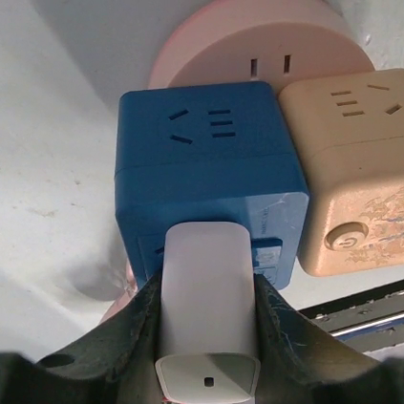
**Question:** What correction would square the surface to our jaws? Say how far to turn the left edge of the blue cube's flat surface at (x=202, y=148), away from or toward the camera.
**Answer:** Turn it toward the camera by 1°

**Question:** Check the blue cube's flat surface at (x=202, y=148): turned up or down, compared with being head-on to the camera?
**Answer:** Up

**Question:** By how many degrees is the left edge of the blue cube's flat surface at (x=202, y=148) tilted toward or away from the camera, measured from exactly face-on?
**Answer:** Away by 4°

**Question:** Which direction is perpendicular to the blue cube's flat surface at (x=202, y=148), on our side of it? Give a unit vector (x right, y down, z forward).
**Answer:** [-0.05, -0.60, -0.80]

